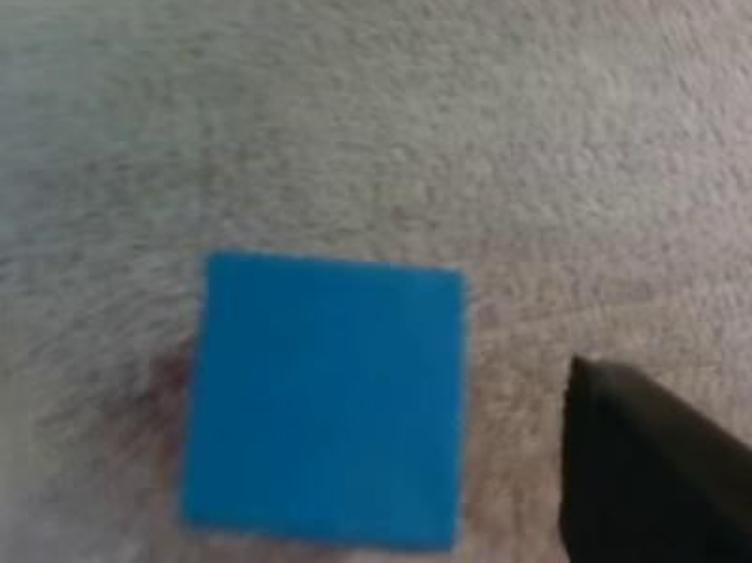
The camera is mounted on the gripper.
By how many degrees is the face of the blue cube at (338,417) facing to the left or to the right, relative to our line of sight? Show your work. Normal (right, down, forward): [0.11, -0.29, -0.95]
Result: to the right by 5 deg
